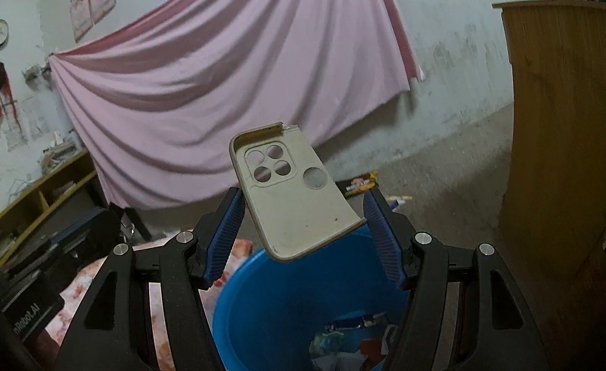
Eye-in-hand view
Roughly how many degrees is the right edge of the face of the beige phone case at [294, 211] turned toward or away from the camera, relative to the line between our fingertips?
Away by 10 deg.
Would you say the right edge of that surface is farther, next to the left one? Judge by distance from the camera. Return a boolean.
True
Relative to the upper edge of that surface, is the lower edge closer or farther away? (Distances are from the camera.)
Closer.
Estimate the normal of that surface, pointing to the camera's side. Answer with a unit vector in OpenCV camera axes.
[0.19, -0.58, -0.79]
